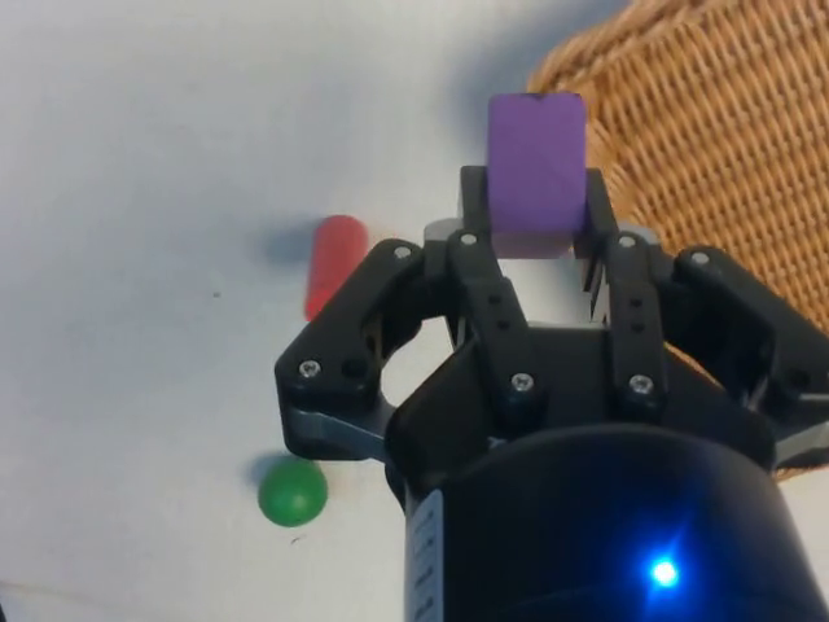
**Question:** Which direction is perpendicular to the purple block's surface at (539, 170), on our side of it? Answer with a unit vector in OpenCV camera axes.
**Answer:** (-0.02, -0.10, -0.99)

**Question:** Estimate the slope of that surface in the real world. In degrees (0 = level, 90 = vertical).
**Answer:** 43°.

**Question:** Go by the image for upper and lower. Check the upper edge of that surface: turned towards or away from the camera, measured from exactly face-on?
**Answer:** Away.

